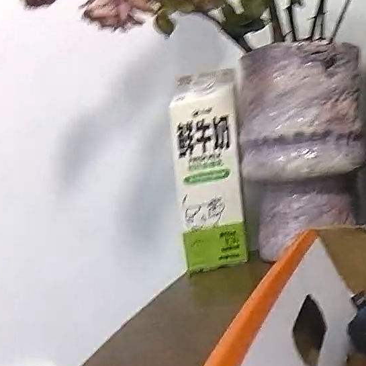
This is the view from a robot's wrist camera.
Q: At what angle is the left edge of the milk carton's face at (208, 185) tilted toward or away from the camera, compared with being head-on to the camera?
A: 8° away
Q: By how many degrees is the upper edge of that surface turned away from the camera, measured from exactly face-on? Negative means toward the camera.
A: -4
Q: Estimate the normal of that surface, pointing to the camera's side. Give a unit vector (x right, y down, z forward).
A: (-0.18, 0.07, -0.98)
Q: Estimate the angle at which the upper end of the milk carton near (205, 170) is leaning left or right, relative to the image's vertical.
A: 5° left
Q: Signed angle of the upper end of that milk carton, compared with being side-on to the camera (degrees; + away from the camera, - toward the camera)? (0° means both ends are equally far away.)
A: -1
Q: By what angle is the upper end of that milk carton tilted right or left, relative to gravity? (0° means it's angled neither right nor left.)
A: 0°
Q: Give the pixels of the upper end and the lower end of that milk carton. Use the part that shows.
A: (199, 73) and (217, 267)
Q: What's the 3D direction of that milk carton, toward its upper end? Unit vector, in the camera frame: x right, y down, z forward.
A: (-0.17, -0.99, -0.03)
